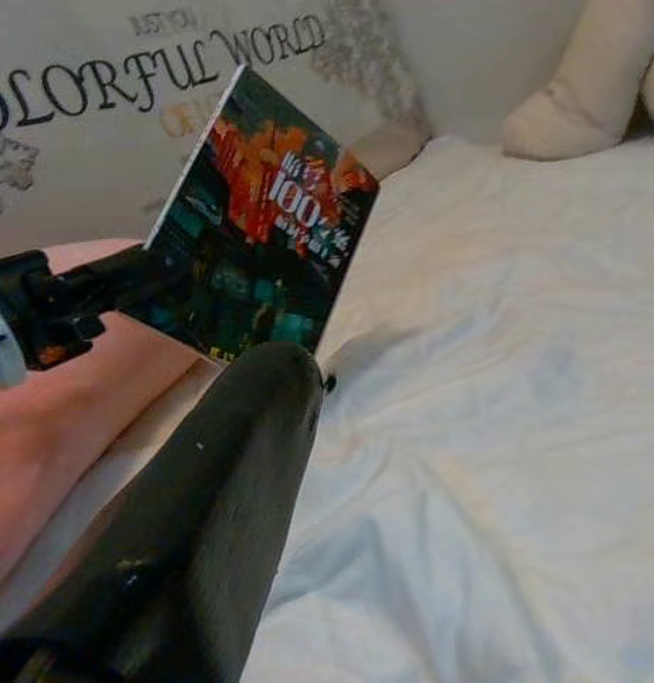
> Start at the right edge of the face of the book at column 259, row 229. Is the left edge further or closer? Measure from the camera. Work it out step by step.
Normal (right, down, forward): [0.58, 0.02, -0.82]
Result: Closer.
